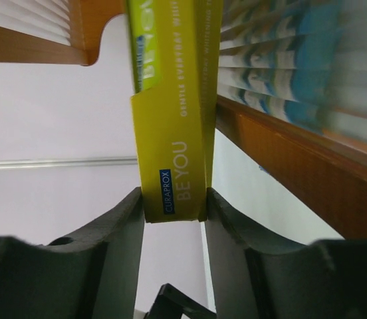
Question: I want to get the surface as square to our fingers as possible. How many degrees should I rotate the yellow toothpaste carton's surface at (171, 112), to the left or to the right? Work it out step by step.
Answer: Normal (right, down, forward): (0.06, 0.27, -0.96)
Fingers: (-0.02, -0.77, 0.64)
Result: turn it left by 3 deg

